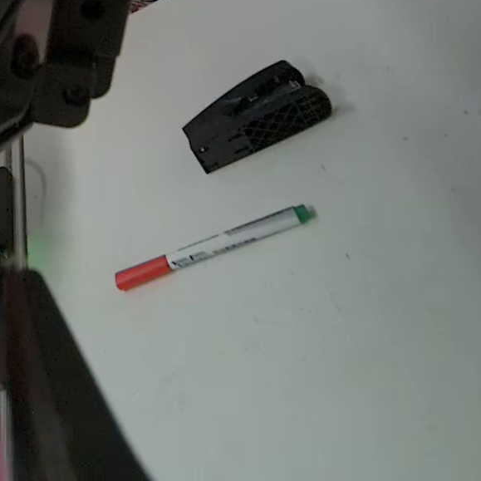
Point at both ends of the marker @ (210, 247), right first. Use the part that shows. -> (312, 208) and (115, 283)
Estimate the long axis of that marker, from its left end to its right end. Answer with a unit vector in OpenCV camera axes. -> x=0.91, y=-0.40, z=-0.07
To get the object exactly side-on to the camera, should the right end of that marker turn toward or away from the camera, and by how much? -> turn it 7° away from the camera
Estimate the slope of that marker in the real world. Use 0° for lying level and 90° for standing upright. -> 0°
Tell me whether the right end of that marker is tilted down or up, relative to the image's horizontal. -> up
